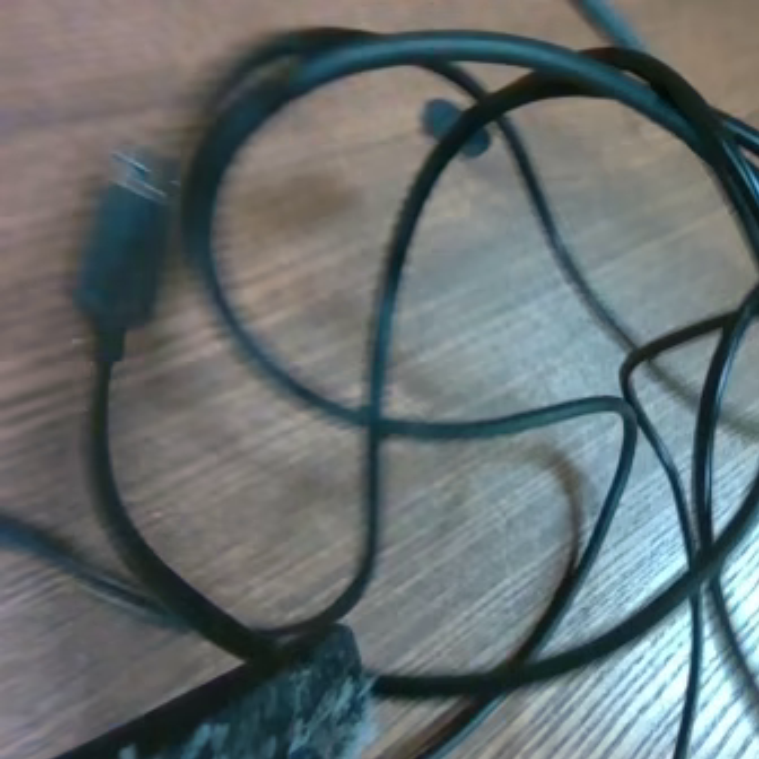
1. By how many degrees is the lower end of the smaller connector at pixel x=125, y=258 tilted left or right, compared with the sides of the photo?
left by 12 degrees
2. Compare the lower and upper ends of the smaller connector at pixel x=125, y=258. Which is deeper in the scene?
upper
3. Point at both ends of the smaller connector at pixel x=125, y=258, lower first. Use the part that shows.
x=103, y=359 and x=147, y=155
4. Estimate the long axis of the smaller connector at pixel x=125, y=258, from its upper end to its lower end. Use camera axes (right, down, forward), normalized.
x=-0.12, y=0.97, z=-0.21
